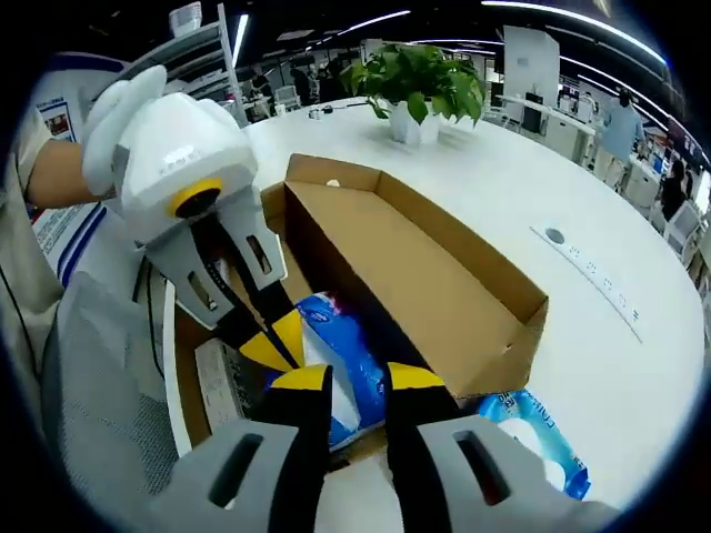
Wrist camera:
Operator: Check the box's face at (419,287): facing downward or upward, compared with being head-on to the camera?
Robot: Up
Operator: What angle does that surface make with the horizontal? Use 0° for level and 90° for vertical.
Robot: 29°
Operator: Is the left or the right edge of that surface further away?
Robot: Right
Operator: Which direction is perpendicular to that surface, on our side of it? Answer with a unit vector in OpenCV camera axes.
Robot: [0.33, -0.78, -0.52]
